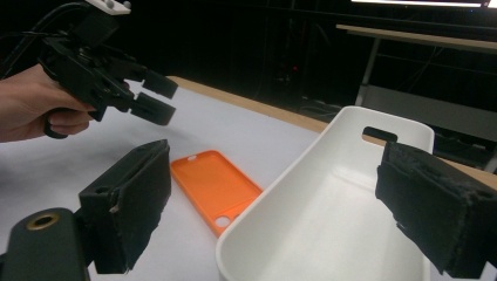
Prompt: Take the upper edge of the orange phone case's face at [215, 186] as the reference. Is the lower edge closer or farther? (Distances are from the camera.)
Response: closer

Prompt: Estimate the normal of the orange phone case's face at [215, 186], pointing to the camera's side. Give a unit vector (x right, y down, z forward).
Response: x=0.06, y=-0.86, z=-0.51

